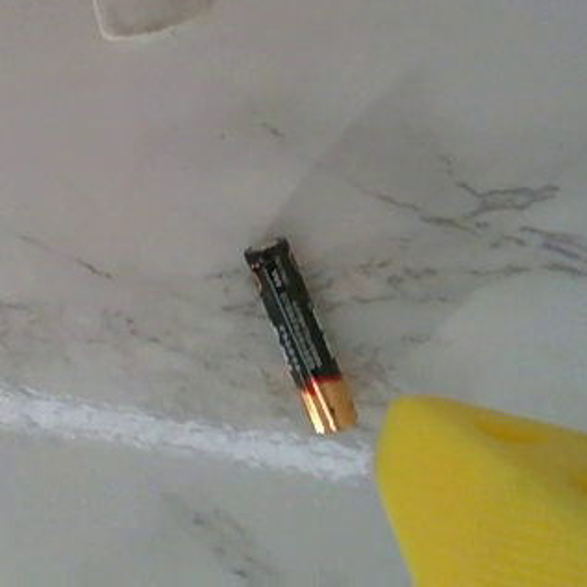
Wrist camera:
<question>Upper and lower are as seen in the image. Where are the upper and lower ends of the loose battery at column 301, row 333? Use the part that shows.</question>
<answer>column 264, row 243 and column 341, row 430</answer>
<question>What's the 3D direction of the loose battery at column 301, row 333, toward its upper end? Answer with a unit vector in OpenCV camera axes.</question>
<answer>(-0.33, -0.90, -0.28)</answer>
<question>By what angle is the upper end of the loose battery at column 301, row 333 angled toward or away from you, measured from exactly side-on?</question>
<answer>Toward me by 19°</answer>
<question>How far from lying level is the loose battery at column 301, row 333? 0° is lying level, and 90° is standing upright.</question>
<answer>0°</answer>
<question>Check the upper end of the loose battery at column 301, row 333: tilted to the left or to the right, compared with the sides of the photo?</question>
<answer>To the left</answer>
